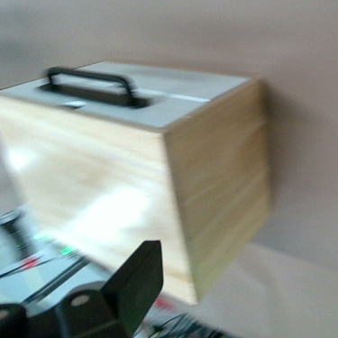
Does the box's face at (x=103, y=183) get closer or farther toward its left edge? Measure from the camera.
farther
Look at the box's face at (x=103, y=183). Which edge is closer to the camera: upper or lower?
upper
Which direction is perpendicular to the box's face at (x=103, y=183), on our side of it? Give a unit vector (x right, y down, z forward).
x=-0.67, y=0.48, z=-0.57
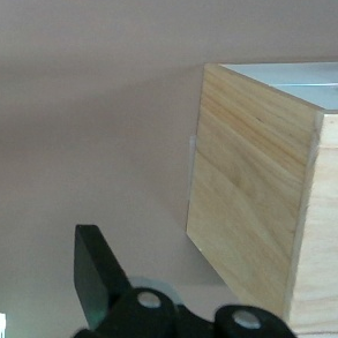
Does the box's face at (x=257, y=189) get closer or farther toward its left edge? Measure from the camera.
farther
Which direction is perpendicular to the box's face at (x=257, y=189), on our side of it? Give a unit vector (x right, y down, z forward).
x=-0.91, y=0.04, z=-0.41
